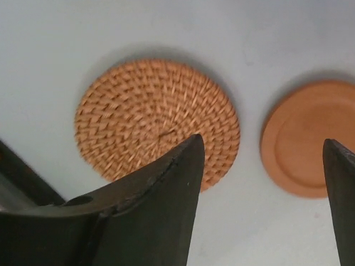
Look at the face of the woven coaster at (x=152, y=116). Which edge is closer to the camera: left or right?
the right edge
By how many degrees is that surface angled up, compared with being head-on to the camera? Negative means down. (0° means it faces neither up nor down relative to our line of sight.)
-23
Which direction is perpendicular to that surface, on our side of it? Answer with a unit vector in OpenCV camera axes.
[-0.11, 0.43, -0.90]
